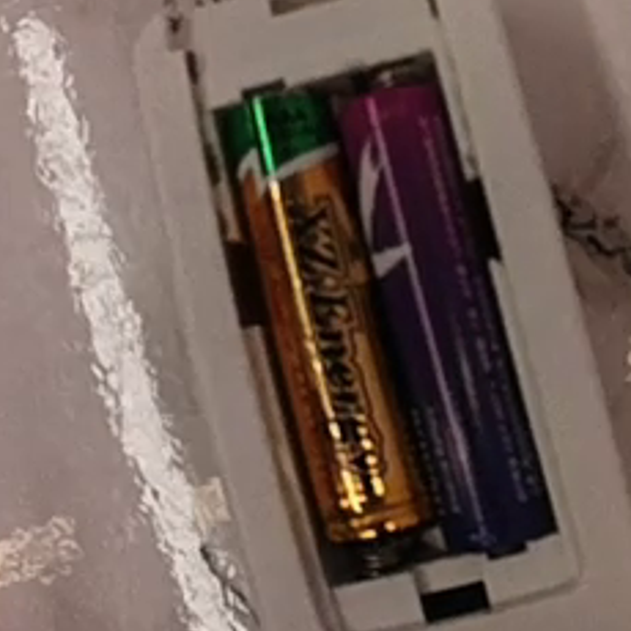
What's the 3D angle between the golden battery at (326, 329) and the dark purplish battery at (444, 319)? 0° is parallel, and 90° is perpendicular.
1°
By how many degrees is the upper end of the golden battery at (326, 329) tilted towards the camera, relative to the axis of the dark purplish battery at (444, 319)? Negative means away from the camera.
-1
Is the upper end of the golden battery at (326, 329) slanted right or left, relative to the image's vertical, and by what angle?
13° left
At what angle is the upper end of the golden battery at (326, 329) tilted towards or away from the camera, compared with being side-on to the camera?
5° away from the camera
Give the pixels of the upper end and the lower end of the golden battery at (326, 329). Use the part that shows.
(275, 91) and (386, 566)
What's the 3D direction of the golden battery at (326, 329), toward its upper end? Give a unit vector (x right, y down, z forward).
[-0.22, -0.97, 0.10]
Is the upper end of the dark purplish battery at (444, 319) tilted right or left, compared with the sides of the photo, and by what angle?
14° left
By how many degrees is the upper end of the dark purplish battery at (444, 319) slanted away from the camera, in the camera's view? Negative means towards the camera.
2
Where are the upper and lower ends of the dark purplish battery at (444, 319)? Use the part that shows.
(388, 83) and (505, 555)
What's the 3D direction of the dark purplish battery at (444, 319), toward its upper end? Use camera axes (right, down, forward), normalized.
[-0.22, -0.97, 0.07]
